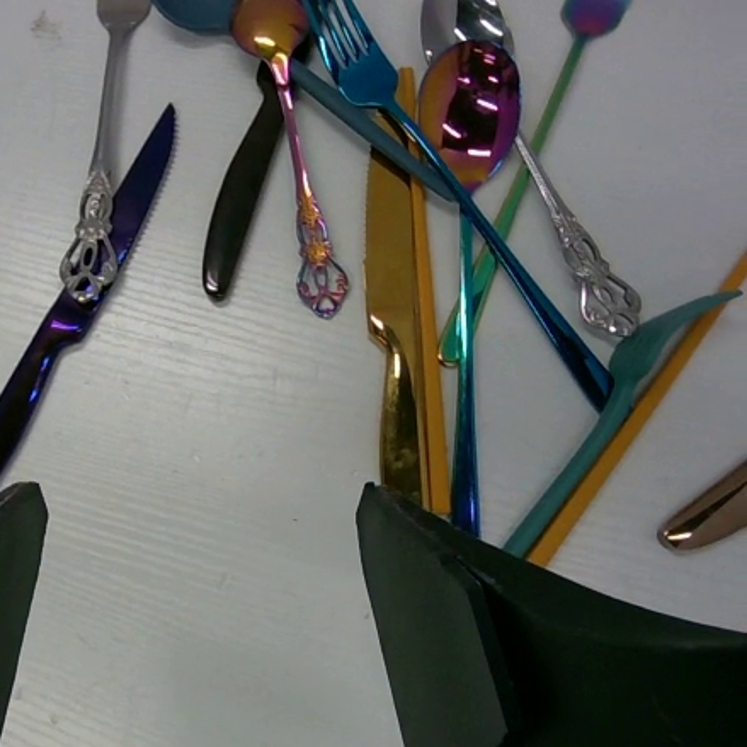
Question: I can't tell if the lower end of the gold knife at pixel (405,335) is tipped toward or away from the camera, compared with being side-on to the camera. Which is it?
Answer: Toward the camera

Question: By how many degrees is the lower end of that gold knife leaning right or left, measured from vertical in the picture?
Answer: Right by 5 degrees

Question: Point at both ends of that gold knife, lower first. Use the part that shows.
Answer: (419,515) and (389,149)

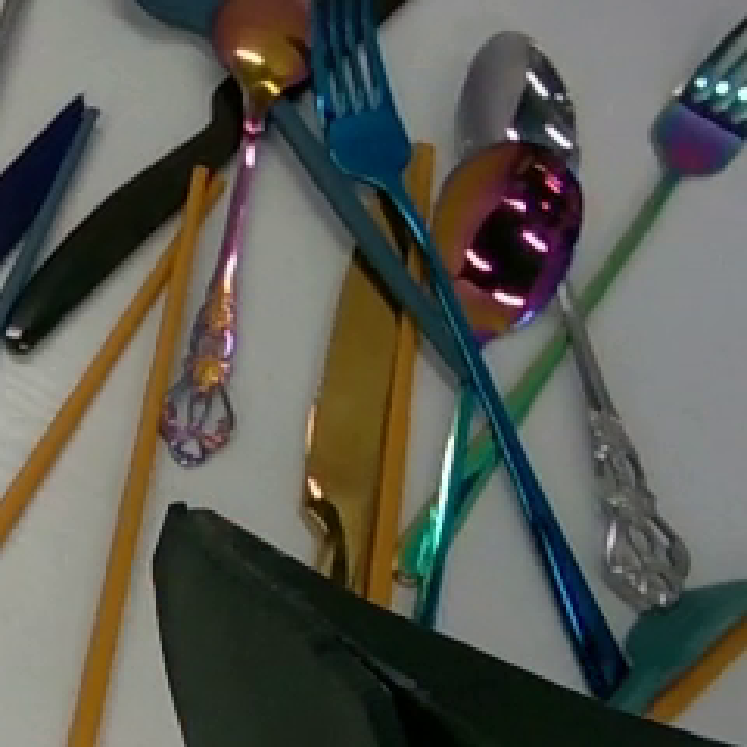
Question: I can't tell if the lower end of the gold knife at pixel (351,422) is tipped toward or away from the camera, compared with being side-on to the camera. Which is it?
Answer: Toward the camera

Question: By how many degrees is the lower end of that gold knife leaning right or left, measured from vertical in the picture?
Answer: Left by 7 degrees

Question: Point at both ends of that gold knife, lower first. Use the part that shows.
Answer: (330,587) and (371,257)

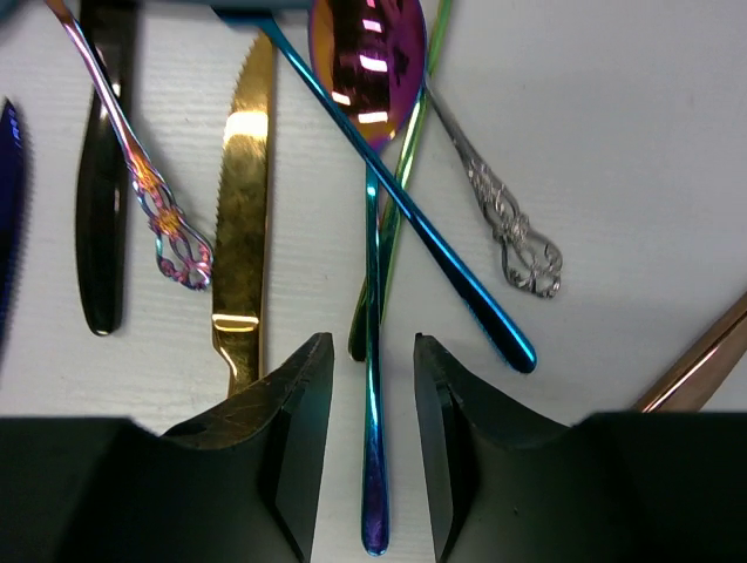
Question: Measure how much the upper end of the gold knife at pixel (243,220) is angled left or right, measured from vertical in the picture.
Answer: Right by 3 degrees

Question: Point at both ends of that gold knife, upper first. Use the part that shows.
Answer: (255,32) and (233,395)

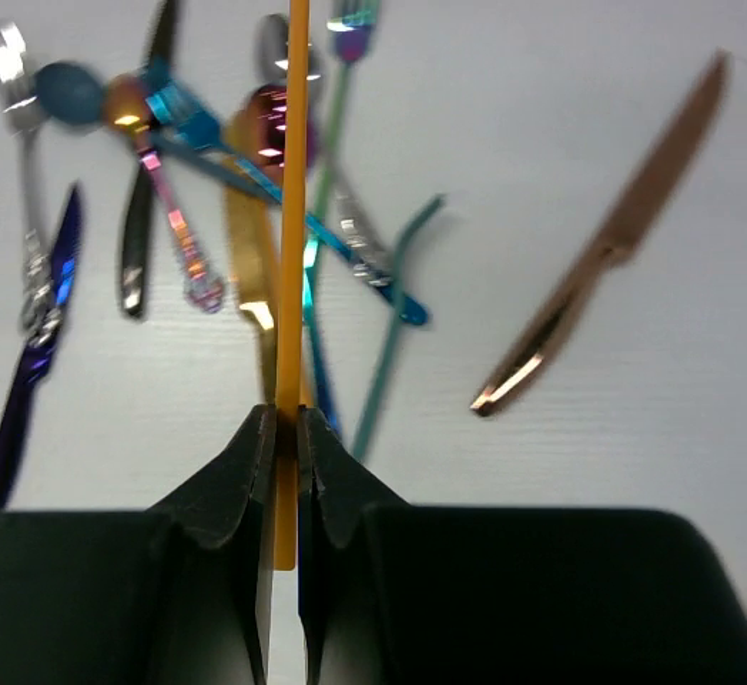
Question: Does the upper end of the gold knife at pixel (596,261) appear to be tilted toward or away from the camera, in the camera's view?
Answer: Away from the camera

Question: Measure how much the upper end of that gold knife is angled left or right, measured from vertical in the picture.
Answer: Right by 36 degrees

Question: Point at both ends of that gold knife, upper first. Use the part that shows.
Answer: (744,59) and (483,418)

